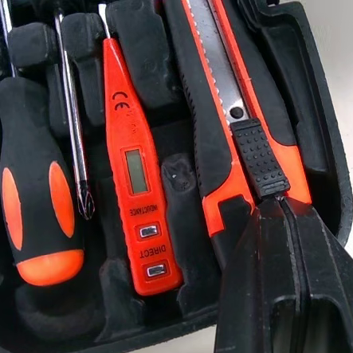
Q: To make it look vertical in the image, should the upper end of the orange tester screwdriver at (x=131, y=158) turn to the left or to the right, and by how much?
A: turn it to the right by 11°
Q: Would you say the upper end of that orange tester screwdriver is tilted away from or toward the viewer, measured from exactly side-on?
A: away from the viewer
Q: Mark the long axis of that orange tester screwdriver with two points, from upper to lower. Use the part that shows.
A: (x=103, y=4) and (x=158, y=293)
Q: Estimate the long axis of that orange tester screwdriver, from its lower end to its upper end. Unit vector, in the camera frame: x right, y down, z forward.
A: x=-0.20, y=-0.93, z=0.32
